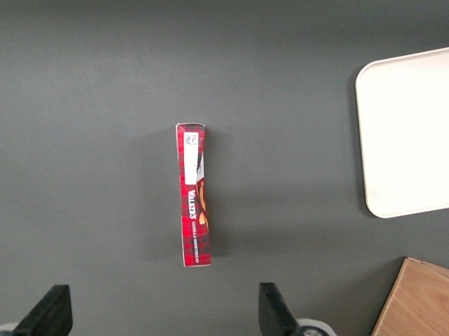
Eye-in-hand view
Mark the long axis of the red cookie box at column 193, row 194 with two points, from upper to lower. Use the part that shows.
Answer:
column 190, row 123 and column 196, row 266
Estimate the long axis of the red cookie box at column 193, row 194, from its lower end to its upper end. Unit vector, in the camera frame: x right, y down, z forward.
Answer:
(-0.01, -0.96, -0.30)
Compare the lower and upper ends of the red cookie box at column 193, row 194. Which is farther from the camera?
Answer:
Lower
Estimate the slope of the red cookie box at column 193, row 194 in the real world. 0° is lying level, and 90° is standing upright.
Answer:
11°
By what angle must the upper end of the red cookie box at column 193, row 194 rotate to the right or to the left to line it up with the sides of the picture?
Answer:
Turn it 2° right
